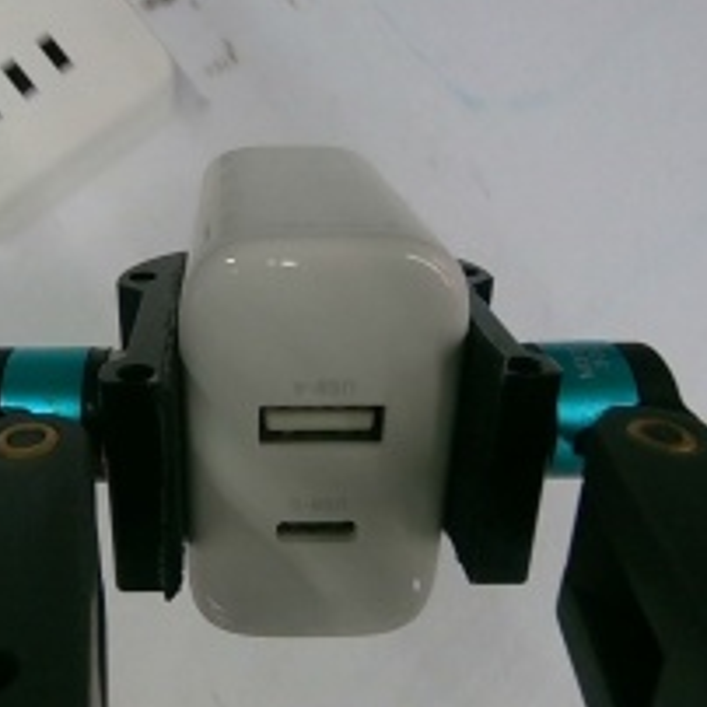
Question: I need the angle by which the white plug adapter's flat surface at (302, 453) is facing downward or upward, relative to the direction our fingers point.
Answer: Down by 1 degree

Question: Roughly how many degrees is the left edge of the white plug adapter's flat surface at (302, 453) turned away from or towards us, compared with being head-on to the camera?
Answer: Towards by 7 degrees

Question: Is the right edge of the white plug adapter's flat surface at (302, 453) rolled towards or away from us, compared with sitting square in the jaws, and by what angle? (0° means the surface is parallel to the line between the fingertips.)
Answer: 0 degrees

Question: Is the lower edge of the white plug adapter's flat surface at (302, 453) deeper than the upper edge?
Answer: Yep

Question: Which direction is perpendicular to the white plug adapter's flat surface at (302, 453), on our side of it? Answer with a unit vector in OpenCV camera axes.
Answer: [0.17, 0.37, -0.91]

